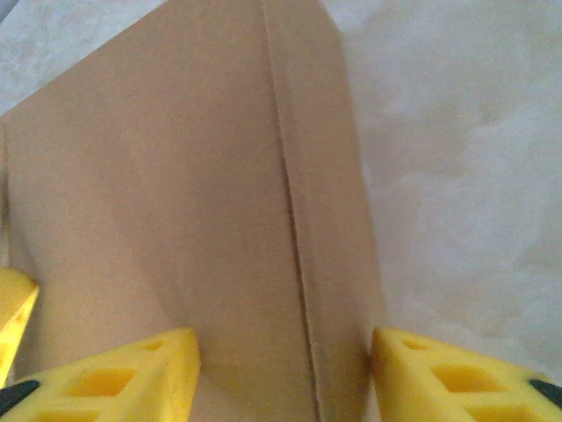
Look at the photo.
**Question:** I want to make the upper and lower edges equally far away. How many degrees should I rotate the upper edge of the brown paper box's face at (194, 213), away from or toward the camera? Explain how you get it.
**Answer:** Normal (right, down, forward): (-0.50, -0.03, -0.87)
Result: Turn it toward the camera by 2°.

